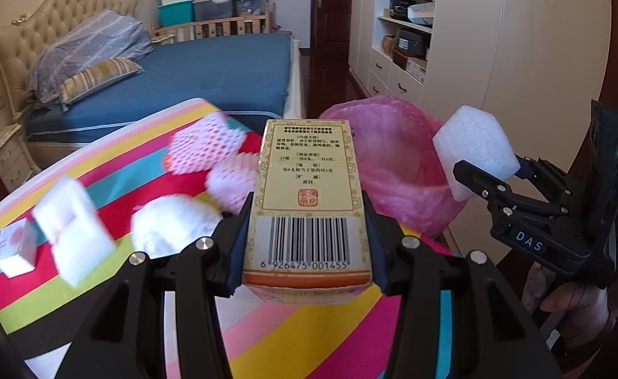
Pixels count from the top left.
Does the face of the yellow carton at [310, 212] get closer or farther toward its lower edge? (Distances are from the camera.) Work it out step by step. Normal (right, down, forward): [0.03, -0.55, -0.84]
Result: closer
